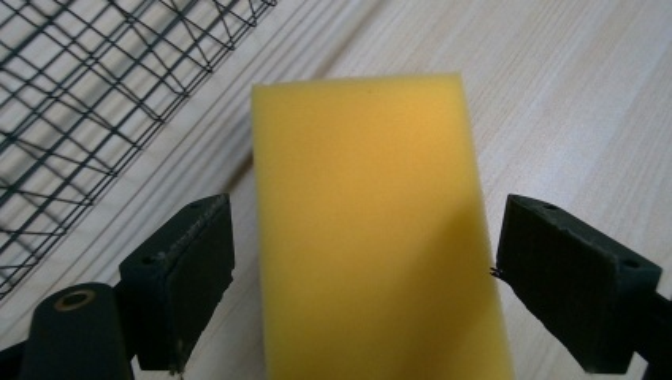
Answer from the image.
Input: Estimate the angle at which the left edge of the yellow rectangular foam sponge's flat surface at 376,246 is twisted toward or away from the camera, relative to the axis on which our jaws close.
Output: 3 degrees toward
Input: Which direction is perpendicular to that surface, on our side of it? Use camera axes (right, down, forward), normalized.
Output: x=0.06, y=-0.17, z=-0.98
